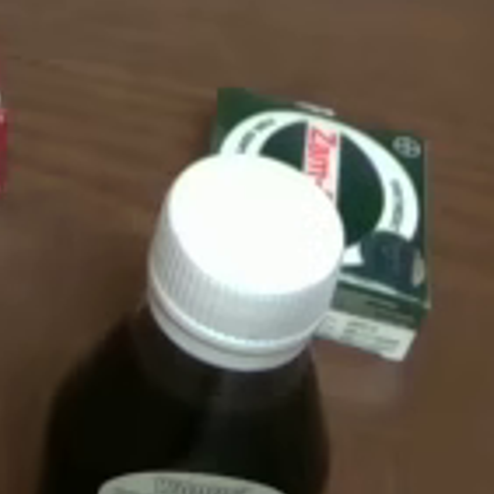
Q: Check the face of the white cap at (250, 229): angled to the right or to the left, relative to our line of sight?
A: To the right
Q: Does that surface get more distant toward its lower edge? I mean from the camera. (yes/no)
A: No
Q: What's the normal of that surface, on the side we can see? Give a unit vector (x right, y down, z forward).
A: x=0.24, y=-0.61, z=-0.75
